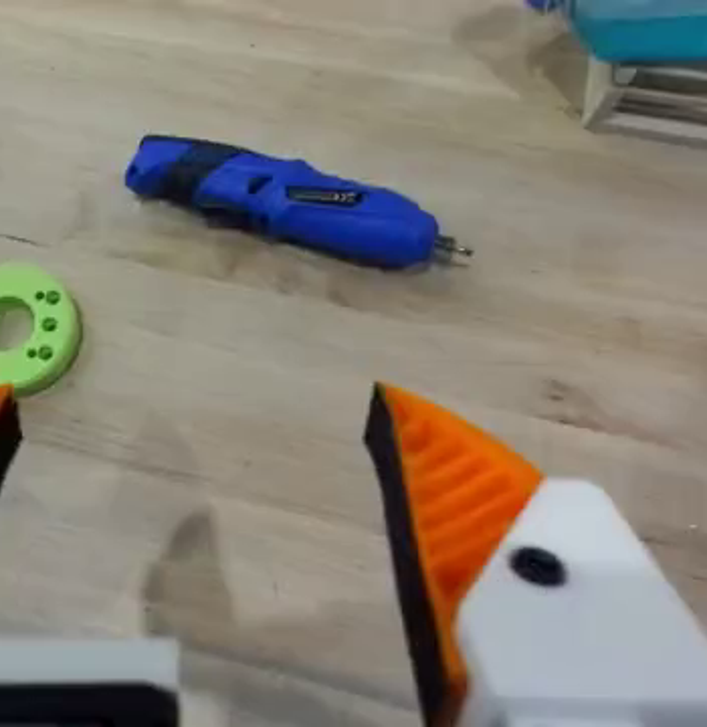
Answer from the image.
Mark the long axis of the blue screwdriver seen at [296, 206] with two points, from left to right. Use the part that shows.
[131, 156] and [470, 259]
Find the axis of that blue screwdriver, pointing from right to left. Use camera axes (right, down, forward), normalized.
[-0.94, -0.34, -0.01]
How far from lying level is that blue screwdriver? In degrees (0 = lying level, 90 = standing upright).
2°
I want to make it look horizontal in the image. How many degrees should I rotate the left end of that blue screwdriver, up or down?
turn it down by 17°
